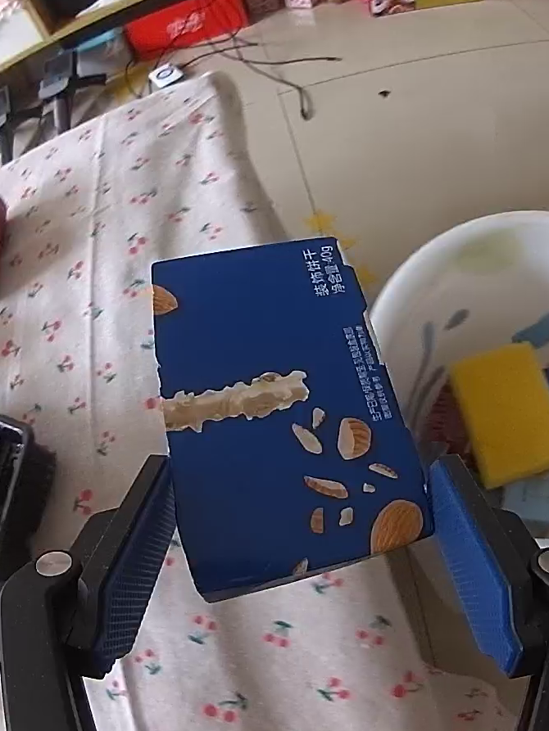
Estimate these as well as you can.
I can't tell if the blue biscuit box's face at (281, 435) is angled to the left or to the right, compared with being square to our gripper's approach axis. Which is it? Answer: Right
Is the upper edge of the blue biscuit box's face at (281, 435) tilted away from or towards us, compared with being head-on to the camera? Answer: Away
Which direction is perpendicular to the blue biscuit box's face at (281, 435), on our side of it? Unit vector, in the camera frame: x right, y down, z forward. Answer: [0.06, -0.39, -0.92]
